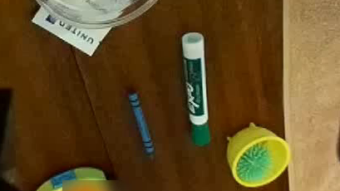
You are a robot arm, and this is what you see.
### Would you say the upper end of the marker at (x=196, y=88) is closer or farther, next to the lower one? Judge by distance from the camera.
closer

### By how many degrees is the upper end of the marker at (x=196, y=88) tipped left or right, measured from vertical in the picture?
left by 5°

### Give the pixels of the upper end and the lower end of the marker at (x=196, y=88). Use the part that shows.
(x=191, y=32) and (x=201, y=145)

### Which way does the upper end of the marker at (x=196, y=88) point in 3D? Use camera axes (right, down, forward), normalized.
[-0.08, -0.79, -0.60]

